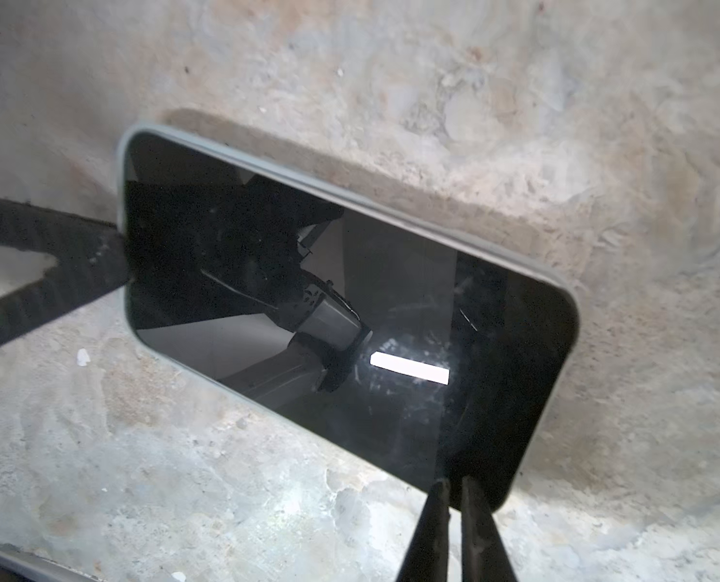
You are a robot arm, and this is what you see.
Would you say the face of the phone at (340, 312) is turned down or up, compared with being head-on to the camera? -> down
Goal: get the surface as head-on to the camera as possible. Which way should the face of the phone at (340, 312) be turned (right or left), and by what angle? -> turn it 29° right
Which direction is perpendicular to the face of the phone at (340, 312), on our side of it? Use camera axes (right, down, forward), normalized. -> [-0.43, 0.17, -0.89]
